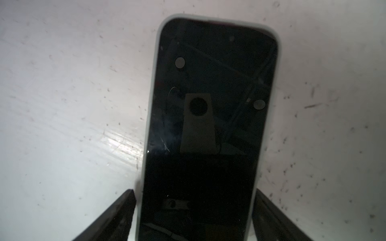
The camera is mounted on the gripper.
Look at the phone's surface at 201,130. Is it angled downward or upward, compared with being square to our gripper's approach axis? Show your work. Normal (right, down, forward): x=-0.02, y=0.09, z=-1.00
Fingers: x=-0.01, y=-0.46, z=0.89
Result: upward
